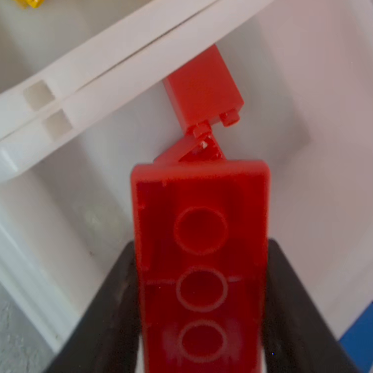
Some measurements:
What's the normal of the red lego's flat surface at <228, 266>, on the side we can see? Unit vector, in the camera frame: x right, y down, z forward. (0.01, 0.46, -0.89)
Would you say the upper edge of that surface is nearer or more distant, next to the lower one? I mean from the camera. nearer
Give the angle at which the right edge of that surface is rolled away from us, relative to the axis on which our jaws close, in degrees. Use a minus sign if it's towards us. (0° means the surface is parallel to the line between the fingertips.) 2
